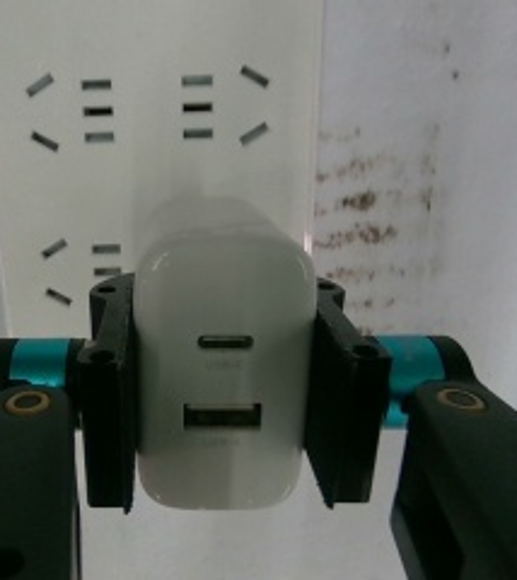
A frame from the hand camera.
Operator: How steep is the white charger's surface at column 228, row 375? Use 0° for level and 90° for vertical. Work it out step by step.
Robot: Normal (right, down, forward): x=0.17, y=0.29, z=-0.94
Up: x=0.15, y=0.29, z=-0.95
Result: 1 deg
